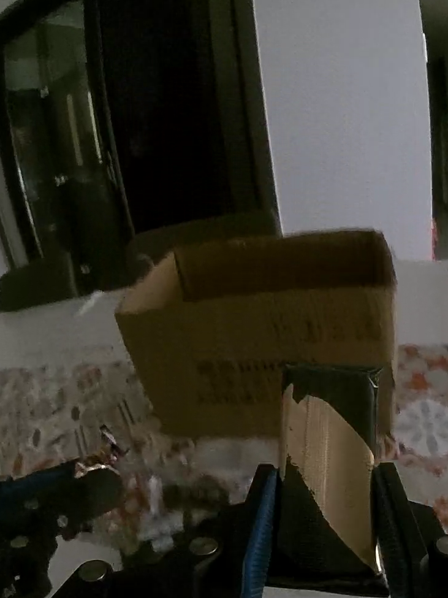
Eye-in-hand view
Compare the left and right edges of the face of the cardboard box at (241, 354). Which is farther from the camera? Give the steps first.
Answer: Normal (right, down, forward): (-0.27, 0.48, -0.84)
Result: left
